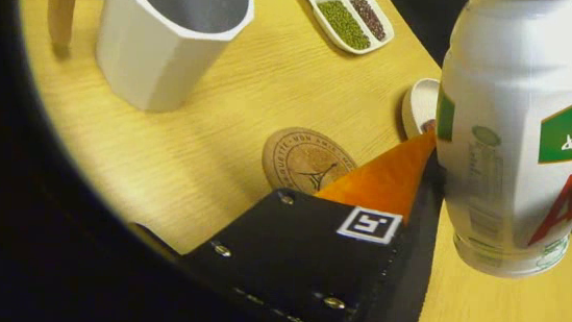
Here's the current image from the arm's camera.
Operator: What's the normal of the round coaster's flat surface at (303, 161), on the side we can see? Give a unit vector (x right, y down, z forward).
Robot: (0.43, -0.44, -0.79)
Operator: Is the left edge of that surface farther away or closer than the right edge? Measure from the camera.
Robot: Closer
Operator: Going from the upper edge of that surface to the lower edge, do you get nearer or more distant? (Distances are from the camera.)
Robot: Nearer
